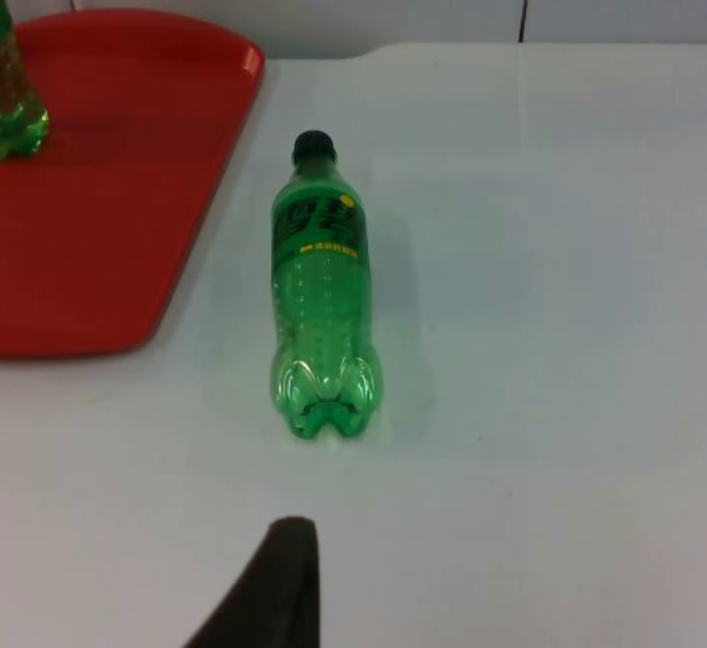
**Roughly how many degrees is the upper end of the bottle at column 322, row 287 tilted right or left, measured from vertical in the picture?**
left by 3°

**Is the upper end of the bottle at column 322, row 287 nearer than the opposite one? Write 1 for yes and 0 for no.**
0

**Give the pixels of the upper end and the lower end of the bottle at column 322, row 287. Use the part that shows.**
column 313, row 131 and column 331, row 437

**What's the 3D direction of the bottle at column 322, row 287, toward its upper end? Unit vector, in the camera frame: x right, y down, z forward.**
x=-0.07, y=-0.82, z=0.57

